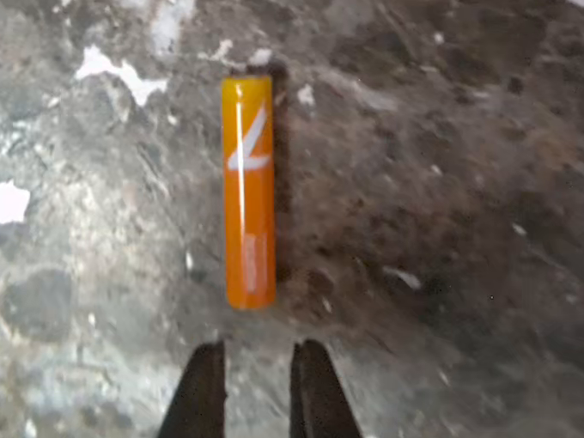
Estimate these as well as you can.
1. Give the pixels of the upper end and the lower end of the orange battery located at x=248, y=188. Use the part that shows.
x=244, y=77 and x=252, y=309
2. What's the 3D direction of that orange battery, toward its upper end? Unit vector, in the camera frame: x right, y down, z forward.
(-0.02, -0.95, -0.32)
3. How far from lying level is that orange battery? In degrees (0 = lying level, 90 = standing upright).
0°
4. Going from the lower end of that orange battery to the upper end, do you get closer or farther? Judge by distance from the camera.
closer
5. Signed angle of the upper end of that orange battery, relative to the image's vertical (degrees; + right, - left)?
-2
